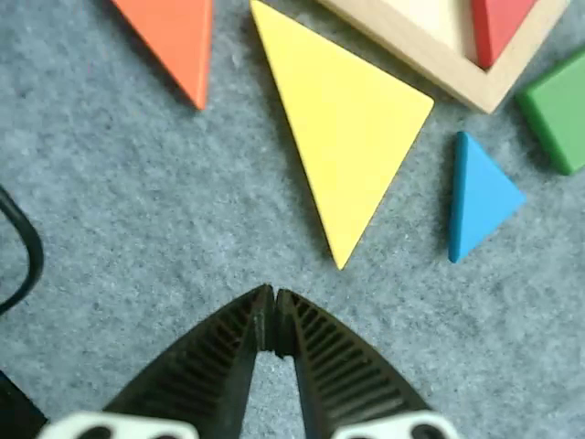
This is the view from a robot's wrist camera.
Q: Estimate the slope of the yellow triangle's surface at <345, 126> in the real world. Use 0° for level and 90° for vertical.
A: 1 deg
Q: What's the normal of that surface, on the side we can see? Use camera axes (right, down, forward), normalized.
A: [0.02, 0.27, -0.96]
